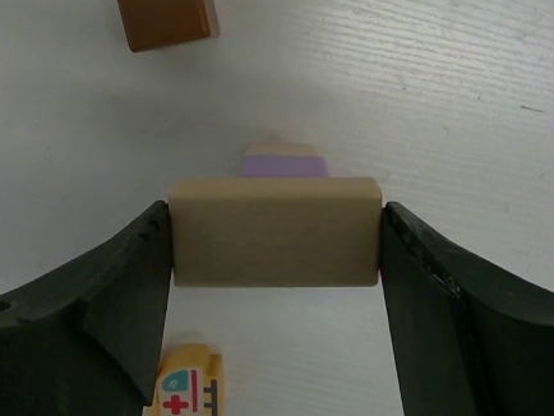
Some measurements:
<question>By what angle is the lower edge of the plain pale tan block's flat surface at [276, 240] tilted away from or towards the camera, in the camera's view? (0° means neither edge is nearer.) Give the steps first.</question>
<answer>Normal (right, down, forward): x=-0.04, y=0.35, z=-0.94
Result: away by 24 degrees</answer>
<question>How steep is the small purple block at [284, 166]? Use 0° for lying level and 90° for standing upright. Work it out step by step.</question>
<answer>Ends: left [240, 164]; right [327, 167]
Axis, right to left (right, down, forward): x=-1.00, y=-0.03, z=-0.04
Up: x=-0.02, y=0.33, z=-0.94
Result: 3 degrees</answer>
